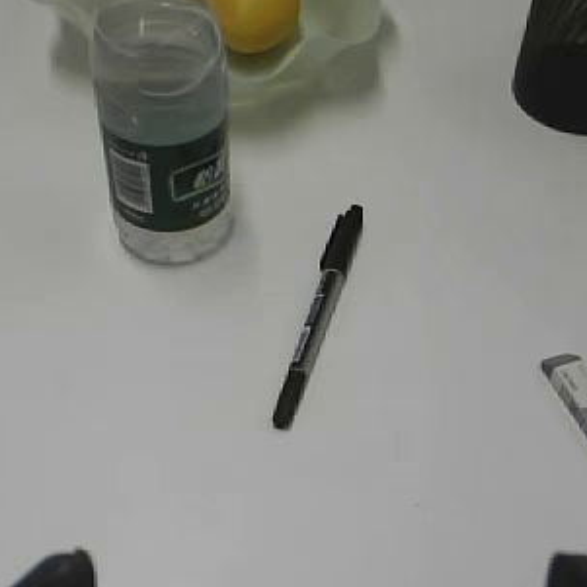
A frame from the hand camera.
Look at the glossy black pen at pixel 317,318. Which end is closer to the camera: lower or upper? The lower end.
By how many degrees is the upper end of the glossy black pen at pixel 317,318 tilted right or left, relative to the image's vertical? Right by 19 degrees.
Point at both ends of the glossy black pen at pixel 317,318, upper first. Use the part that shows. 355,205 and 280,429
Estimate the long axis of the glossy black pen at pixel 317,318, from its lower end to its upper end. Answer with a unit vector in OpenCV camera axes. x=0.27, y=-0.73, z=0.62
